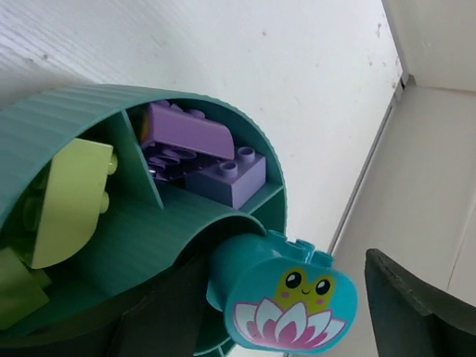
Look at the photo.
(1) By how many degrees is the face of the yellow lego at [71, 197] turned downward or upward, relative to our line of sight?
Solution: Downward by 18 degrees
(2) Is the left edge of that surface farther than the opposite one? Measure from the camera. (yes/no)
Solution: No
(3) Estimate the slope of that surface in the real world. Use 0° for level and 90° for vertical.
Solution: 2 degrees
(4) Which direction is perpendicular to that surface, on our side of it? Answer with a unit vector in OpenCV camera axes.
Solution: x=0.69, y=0.25, z=-0.68
